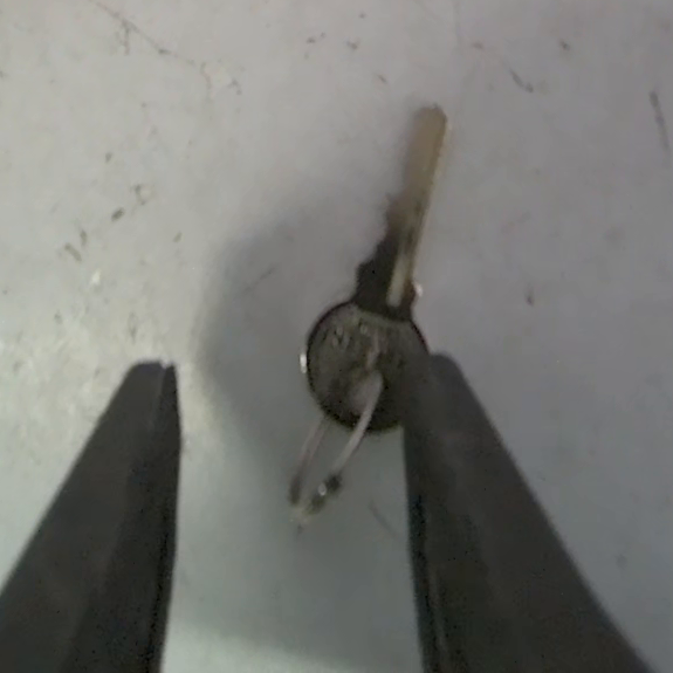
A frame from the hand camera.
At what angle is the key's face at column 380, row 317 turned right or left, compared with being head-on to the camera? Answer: Left by 8°.
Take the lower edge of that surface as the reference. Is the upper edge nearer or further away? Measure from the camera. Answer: Nearer.
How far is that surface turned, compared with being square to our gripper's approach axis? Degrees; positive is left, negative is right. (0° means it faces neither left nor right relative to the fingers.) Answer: 17
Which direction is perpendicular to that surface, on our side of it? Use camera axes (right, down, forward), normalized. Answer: x=-0.18, y=0.34, z=-0.92
